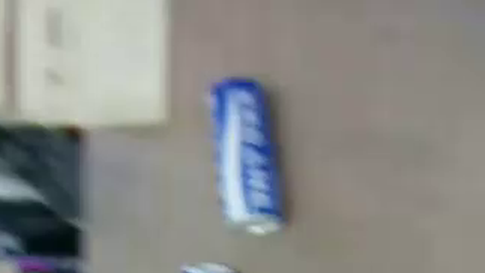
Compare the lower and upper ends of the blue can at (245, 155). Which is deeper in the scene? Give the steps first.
Ends: upper (233, 78); lower (254, 233)
Axis, lower to upper (right, down, forward): [-0.11, -0.93, 0.35]
Result: Upper
